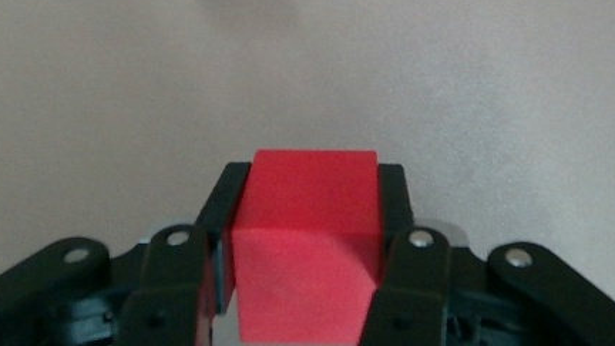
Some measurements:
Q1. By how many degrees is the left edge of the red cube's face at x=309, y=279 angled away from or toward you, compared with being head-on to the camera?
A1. 6° away from me

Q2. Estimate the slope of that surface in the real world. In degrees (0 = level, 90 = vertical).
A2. 6°

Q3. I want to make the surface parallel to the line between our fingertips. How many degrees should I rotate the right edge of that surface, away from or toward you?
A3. Turn it 1° away from me

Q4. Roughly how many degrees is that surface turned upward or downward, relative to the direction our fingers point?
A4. 12° downward

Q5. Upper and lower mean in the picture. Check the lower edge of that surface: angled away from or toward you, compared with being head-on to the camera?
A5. Away from me

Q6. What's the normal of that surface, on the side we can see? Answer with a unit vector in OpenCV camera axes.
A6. x=-0.09, y=0.55, z=-0.83

